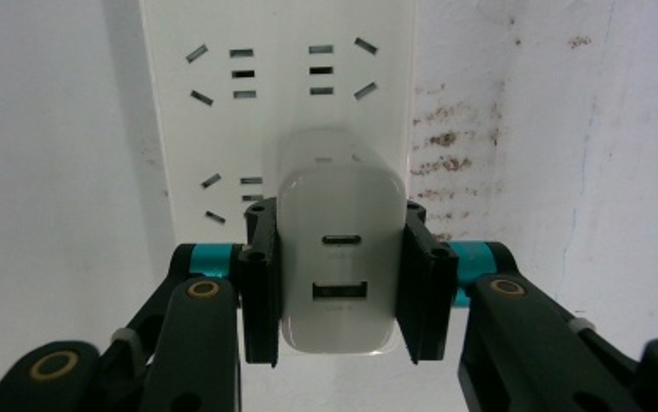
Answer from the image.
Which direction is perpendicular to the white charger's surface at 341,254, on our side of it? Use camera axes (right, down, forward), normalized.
[0.13, 0.30, -0.95]
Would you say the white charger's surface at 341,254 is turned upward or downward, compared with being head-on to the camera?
down
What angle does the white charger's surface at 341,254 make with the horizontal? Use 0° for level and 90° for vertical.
3 degrees
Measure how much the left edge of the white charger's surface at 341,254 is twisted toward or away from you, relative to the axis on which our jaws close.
toward by 2 degrees
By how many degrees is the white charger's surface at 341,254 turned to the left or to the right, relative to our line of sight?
right by 10 degrees
